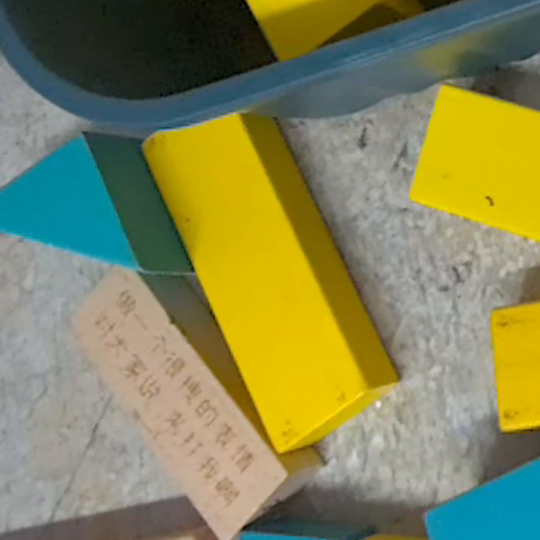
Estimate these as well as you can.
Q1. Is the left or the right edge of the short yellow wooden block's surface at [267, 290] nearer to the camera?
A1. The right edge.

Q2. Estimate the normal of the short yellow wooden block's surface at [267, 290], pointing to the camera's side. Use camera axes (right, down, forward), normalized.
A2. x=-0.62, y=-0.02, z=-0.79

